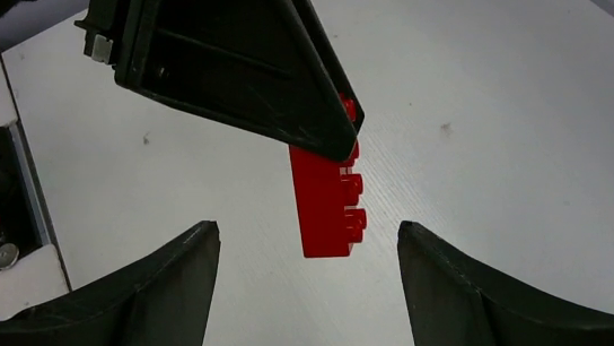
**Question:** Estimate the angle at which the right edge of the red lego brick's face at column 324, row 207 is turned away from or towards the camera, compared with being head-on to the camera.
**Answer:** towards by 6°

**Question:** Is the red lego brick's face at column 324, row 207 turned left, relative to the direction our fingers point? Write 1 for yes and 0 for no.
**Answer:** 1

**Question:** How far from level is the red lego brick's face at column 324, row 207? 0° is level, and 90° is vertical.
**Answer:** 40°

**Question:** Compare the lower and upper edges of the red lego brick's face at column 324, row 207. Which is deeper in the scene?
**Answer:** lower

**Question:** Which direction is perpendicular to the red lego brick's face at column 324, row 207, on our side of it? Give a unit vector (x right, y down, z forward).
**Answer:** x=-0.14, y=0.24, z=-0.96

